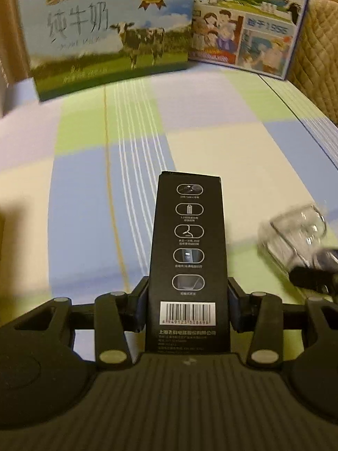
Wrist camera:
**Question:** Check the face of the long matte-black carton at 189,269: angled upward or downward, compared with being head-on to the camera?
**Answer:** Upward

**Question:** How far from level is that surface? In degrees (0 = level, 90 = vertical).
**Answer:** 1 degree

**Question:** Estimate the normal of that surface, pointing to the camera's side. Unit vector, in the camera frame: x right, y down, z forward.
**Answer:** (0.02, -0.51, -0.86)

